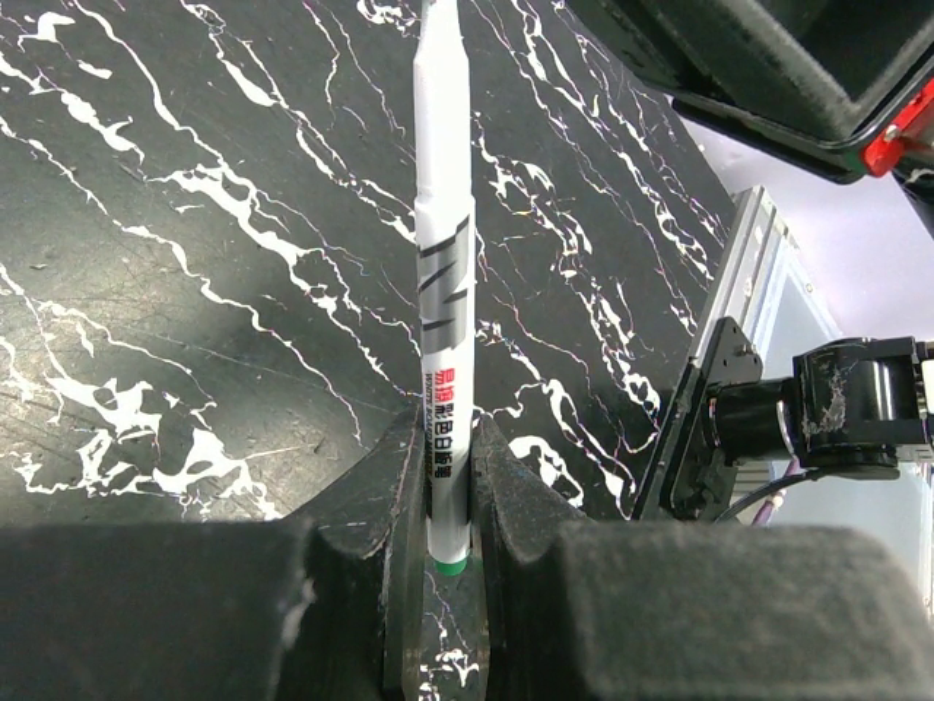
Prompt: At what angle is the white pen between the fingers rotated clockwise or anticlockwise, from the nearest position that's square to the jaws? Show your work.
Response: Ends: upper x=440, y=0; lower x=450, y=574
Axis, lower to upper (right, down, forward): x=0.01, y=-0.83, z=-0.56
Fingers: x=0.00, y=-0.76, z=0.65
Result: 0 deg

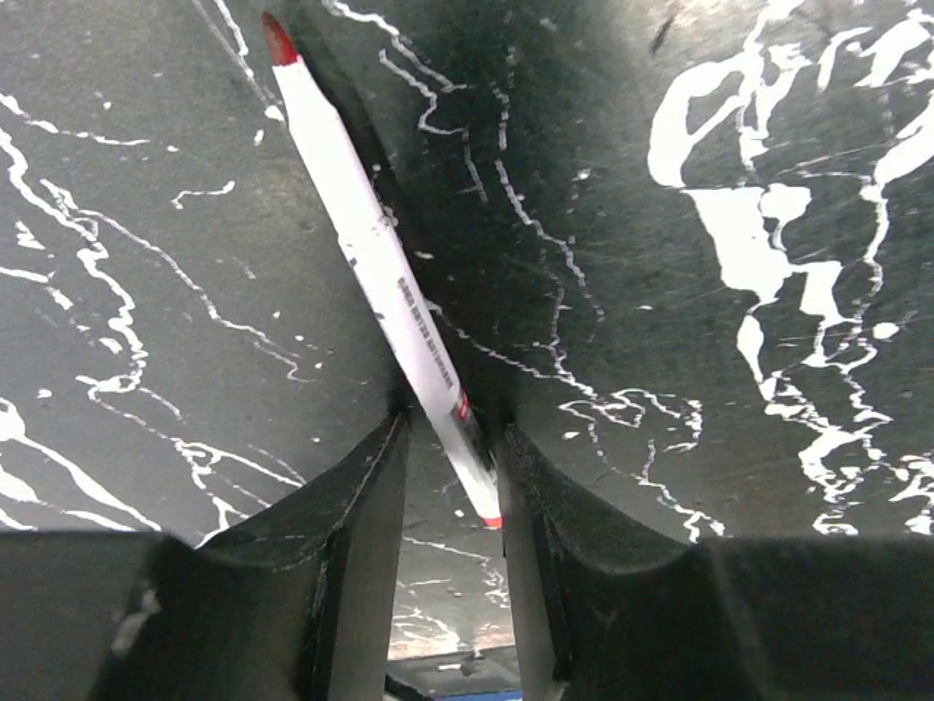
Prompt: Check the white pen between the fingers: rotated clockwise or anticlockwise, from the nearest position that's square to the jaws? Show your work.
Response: Ends: upper x=263, y=14; lower x=501, y=526
Axis, lower to upper (right, down, forward): x=-0.28, y=-0.72, z=-0.64
Fingers: x=0.00, y=-0.76, z=0.65
Result: anticlockwise

